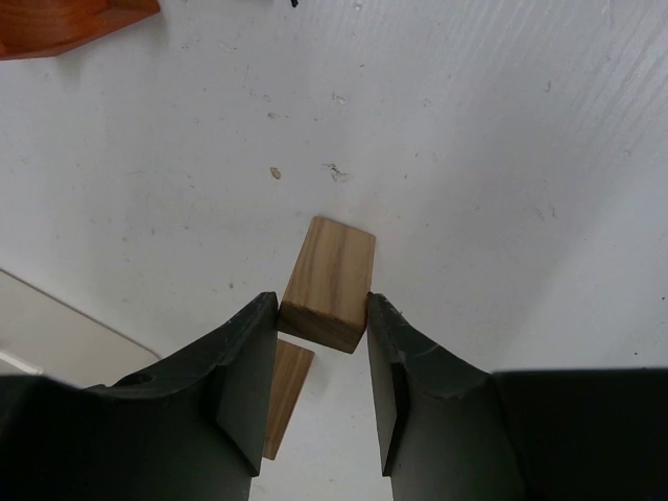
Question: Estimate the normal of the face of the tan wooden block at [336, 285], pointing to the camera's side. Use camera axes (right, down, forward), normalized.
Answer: (0.25, -0.76, -0.60)

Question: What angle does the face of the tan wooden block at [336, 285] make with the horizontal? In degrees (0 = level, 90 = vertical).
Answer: 85°

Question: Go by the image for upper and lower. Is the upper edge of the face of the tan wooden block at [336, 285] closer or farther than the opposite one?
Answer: farther

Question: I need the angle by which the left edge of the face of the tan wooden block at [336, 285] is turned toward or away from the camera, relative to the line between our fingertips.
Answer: toward by 15°

